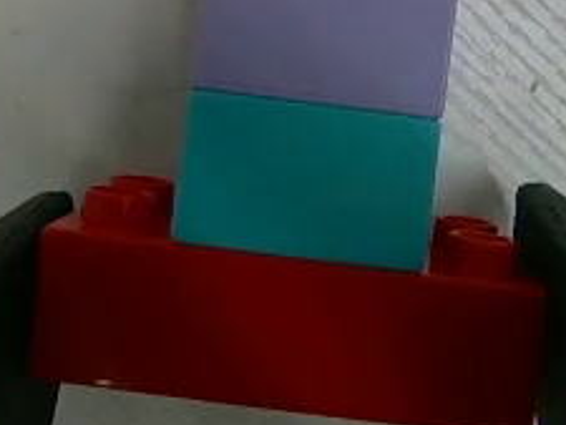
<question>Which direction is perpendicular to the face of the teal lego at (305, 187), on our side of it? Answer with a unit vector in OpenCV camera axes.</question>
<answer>x=-0.04, y=0.09, z=-1.00</answer>
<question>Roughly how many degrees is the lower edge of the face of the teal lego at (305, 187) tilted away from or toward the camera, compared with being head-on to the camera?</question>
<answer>4° away from the camera</answer>
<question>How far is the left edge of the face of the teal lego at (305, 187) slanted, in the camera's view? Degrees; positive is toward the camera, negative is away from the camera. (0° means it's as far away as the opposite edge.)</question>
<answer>-1</answer>
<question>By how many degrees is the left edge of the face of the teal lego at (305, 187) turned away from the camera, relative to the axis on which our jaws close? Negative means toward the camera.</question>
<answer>-1</answer>
